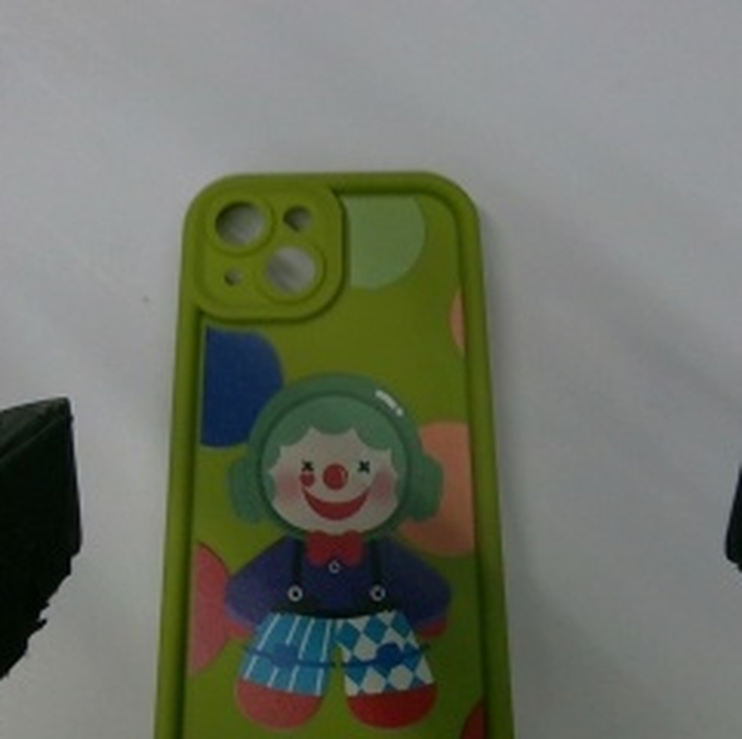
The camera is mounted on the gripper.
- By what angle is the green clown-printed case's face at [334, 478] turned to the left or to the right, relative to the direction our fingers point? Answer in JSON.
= {"direction": "left", "degrees": 3}
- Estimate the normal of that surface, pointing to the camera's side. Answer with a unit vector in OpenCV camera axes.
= (0.02, -0.27, -0.96)
